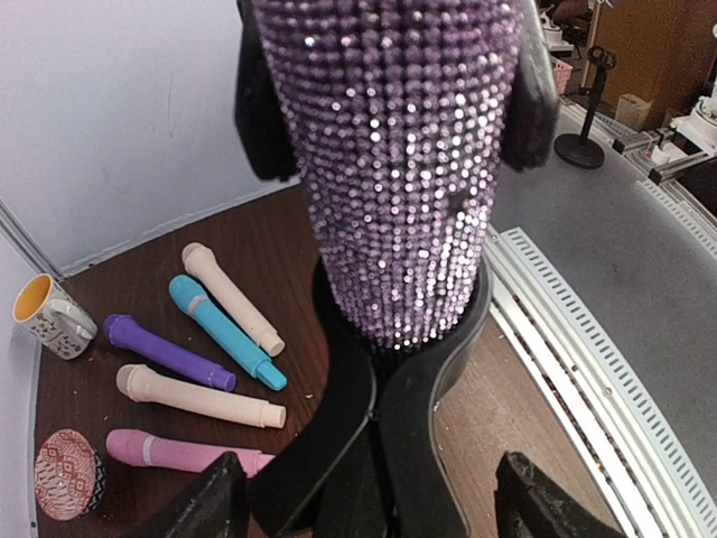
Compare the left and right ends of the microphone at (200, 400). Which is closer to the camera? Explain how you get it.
Ends: right (285, 418); left (116, 377)
Axis, left to right (right, down, forward): (0.99, 0.10, -0.12)
Result: right
